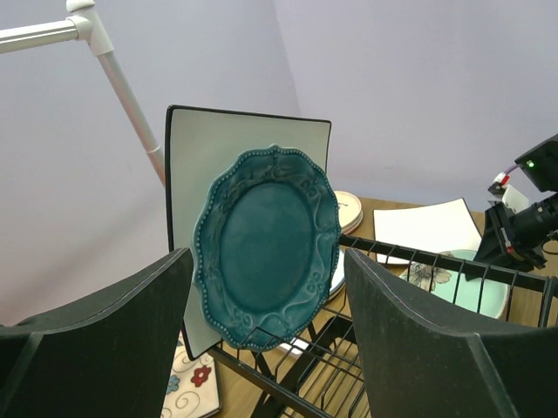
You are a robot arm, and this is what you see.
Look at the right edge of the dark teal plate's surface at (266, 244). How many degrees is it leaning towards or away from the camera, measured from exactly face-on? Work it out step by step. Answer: Normal (right, down, forward): [0.73, 0.09, -0.68]
Result: 46 deg away
